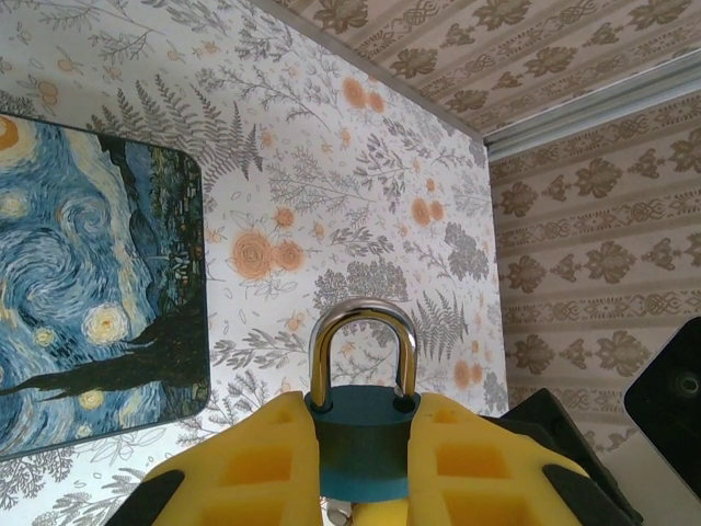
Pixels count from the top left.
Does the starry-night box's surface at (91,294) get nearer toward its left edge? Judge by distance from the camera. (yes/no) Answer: Yes.
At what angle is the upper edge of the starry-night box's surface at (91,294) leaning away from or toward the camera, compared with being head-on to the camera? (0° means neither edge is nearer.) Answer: 5° away from the camera.
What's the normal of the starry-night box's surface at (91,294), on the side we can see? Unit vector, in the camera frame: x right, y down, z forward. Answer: [0.70, -0.15, -0.70]
